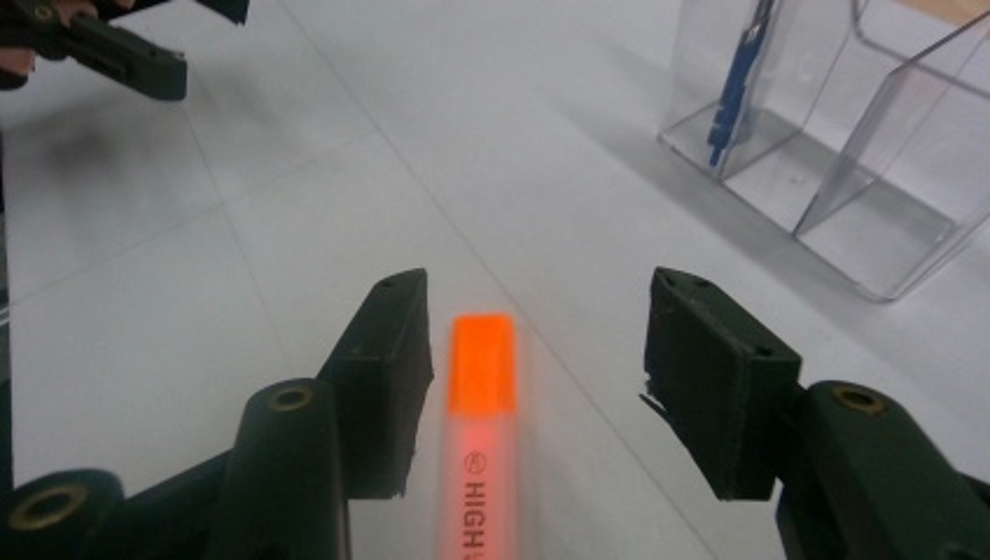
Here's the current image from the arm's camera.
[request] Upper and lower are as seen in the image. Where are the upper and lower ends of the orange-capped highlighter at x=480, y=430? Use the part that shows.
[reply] x=486, y=315 and x=472, y=559
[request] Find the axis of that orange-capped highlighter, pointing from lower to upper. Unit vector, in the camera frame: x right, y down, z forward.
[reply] x=0.04, y=-0.83, z=0.55
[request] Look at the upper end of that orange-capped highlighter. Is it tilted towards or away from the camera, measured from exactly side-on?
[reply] Away from the camera.
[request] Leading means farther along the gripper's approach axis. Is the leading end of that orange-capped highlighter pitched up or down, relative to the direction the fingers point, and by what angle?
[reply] Up by 39°.
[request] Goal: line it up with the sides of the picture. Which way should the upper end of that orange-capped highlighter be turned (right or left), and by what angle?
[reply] Turn it left by 3°.
